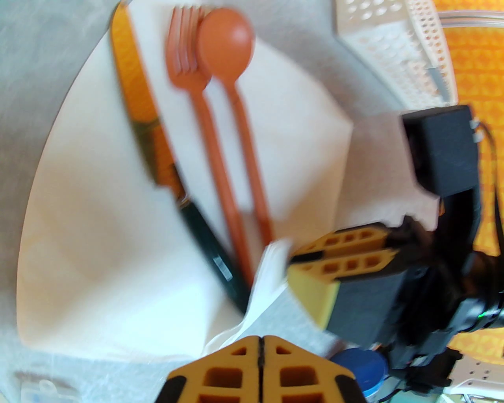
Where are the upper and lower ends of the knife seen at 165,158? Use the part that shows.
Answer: 107,7 and 245,311
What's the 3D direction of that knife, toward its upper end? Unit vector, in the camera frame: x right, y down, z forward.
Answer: (-0.37, -0.87, -0.32)
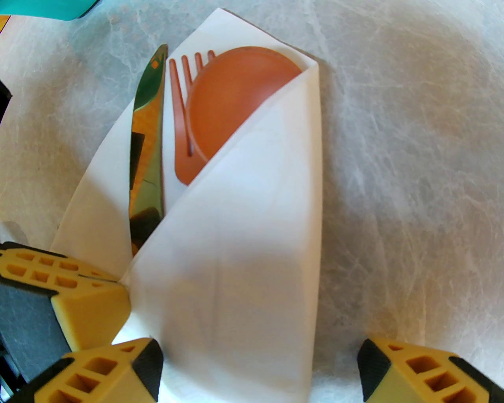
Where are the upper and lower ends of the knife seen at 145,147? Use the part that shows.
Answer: 158,43 and 146,254
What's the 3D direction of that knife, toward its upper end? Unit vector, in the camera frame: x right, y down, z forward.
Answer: (-0.01, -1.00, 0.01)
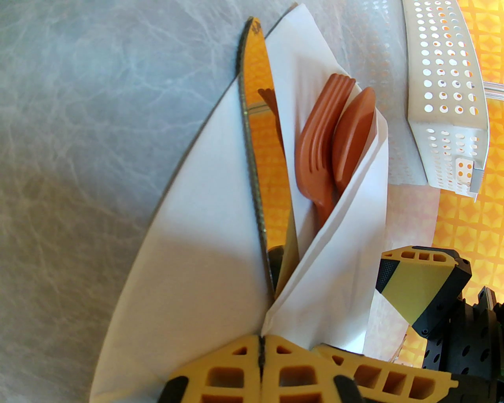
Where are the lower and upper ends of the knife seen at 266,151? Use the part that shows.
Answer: 283,291 and 246,17
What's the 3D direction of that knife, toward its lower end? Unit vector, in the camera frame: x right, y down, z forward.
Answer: (0.14, 0.95, 0.27)
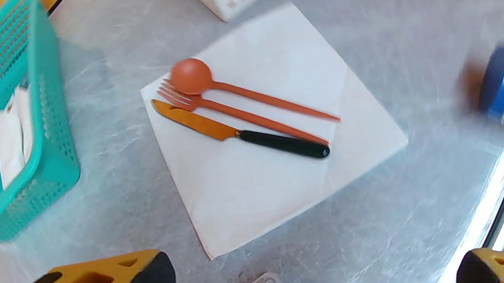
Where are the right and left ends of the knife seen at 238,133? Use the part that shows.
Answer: 329,155 and 149,109
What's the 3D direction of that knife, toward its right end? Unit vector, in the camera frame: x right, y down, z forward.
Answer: (0.90, 0.23, -0.37)
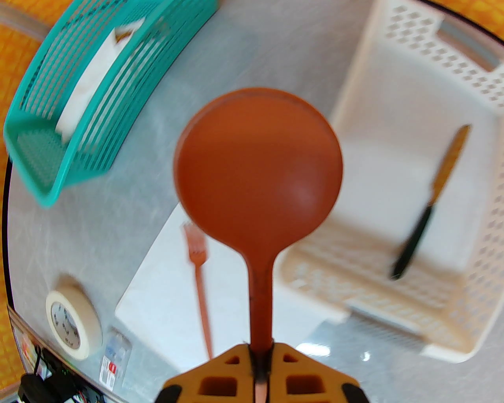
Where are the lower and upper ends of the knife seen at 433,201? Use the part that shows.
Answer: 391,279 and 462,120
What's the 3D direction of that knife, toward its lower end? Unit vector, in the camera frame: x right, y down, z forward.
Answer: (-0.50, 0.86, 0.06)
